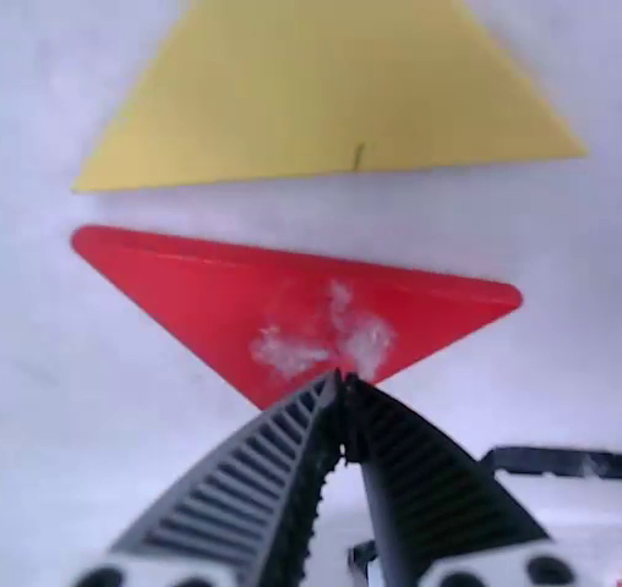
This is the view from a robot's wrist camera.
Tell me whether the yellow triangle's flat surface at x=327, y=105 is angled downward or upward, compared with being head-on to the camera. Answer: down
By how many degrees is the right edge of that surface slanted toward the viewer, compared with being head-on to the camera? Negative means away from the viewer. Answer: 1
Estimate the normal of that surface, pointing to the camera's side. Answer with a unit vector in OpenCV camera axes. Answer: (-0.03, 0.60, -0.80)
